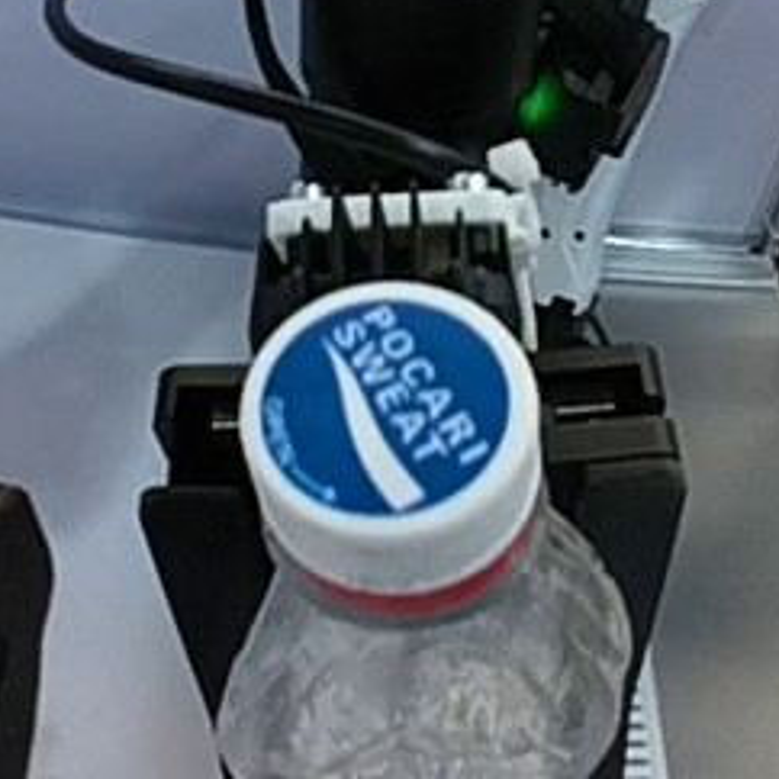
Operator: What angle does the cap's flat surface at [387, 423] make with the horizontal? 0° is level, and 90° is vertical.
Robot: 25°
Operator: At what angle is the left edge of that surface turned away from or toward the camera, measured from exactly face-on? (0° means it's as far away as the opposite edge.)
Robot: 4° away
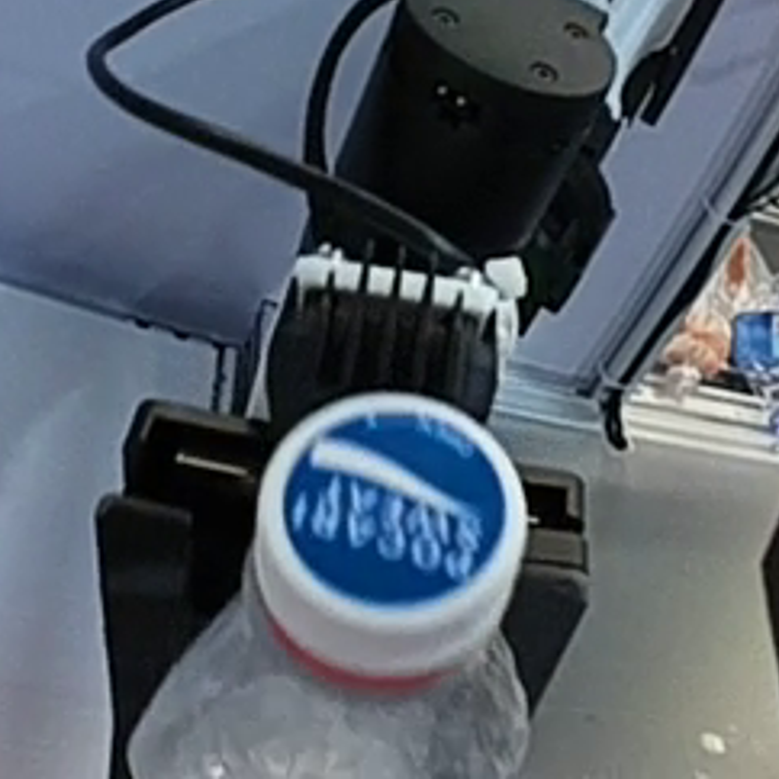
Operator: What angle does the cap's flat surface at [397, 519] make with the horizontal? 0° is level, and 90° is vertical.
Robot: 29°
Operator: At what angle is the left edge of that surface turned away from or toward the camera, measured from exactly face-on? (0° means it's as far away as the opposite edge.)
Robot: 5° toward
